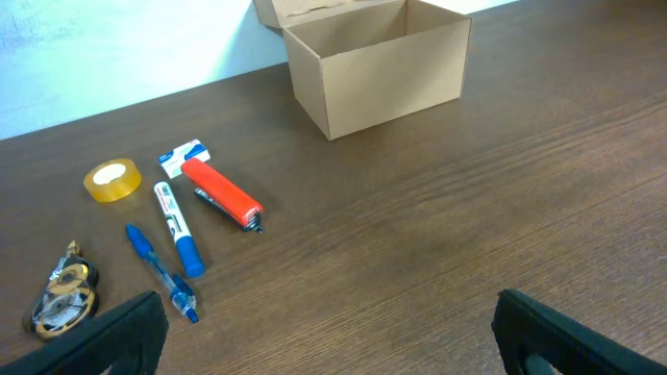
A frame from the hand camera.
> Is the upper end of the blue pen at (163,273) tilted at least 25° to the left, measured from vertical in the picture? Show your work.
Ends: upper (125,225); lower (200,319)
Result: yes
